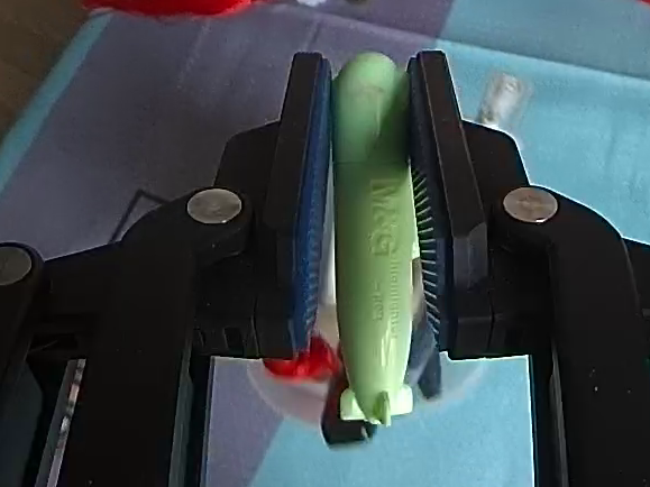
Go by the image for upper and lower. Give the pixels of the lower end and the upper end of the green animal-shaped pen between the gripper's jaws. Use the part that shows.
(375, 424) and (373, 53)
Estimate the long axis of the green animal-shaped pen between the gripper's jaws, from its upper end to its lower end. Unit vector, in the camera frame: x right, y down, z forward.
[-0.01, 1.00, 0.09]
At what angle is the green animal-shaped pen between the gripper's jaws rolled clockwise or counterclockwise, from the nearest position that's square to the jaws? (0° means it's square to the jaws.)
0°
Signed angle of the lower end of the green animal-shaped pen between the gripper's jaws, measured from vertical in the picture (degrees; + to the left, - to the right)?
0
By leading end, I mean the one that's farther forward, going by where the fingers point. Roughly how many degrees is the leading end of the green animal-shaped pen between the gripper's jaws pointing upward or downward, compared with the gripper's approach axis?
Up by 51°
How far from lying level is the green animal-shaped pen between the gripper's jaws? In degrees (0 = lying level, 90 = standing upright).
21°
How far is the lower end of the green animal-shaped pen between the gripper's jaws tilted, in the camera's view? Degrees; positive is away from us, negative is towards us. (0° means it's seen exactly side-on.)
5
